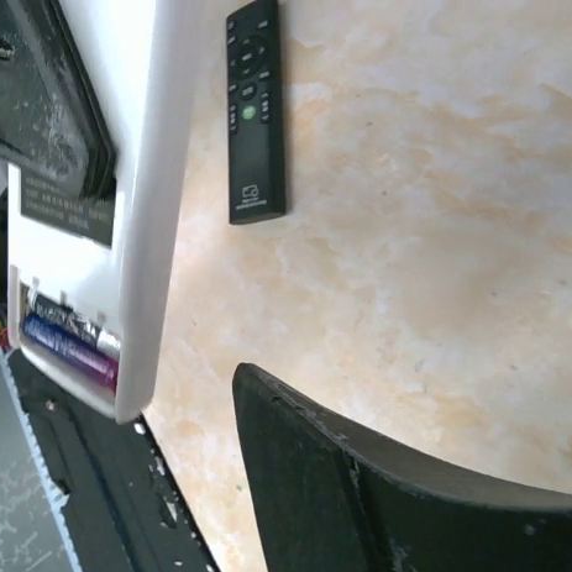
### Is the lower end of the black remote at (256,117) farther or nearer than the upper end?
Nearer.

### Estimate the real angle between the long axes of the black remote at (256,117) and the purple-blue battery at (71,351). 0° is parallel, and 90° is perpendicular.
66°.

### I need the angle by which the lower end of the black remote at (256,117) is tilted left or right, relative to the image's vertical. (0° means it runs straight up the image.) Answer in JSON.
{"direction": "right", "degrees": 1}

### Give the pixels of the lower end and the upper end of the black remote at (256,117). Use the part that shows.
(257,223) and (253,0)

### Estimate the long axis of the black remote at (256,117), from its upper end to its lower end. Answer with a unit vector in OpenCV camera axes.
[0.02, 0.99, -0.15]

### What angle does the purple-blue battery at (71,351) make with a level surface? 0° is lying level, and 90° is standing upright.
6°.

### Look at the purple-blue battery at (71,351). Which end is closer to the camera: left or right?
The right end.

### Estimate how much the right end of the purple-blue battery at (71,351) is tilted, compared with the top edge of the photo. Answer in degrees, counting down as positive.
32

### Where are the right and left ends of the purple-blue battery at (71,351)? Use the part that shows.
(120,381) and (23,320)

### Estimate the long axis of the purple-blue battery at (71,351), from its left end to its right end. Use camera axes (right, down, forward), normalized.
[0.87, 0.34, -0.37]

